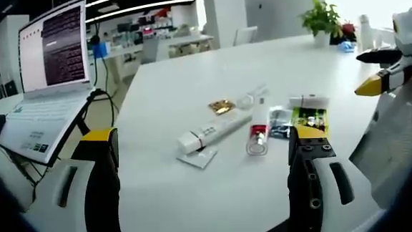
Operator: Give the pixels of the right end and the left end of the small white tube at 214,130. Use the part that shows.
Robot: 247,110 and 178,147
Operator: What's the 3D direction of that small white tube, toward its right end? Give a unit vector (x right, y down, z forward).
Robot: (0.78, -0.35, 0.51)
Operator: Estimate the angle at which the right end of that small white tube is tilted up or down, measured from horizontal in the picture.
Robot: Up by 28 degrees.
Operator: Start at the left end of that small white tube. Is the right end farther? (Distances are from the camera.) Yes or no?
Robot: Yes.
